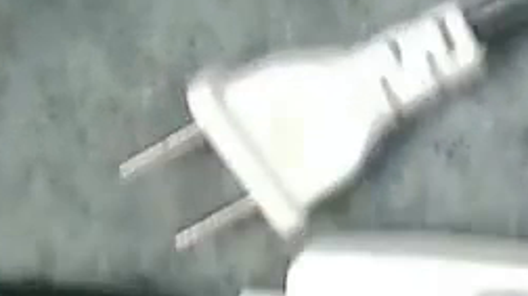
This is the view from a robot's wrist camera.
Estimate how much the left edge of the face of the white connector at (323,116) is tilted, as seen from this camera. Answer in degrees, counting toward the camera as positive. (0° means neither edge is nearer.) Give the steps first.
Normal (right, down, forward): (-0.22, 0.09, -0.97)
Result: -9

